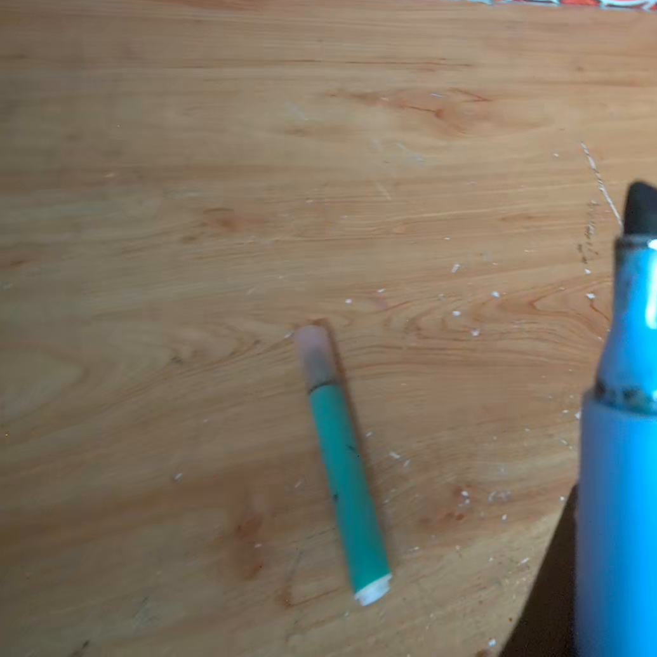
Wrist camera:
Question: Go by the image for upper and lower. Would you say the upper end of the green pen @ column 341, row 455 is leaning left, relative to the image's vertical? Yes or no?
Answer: yes

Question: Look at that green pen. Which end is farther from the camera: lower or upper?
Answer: the upper end

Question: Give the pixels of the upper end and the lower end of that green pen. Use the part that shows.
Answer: column 310, row 324 and column 375, row 601

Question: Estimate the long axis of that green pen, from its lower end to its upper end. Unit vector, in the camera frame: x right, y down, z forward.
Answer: x=-0.22, y=-0.84, z=0.50

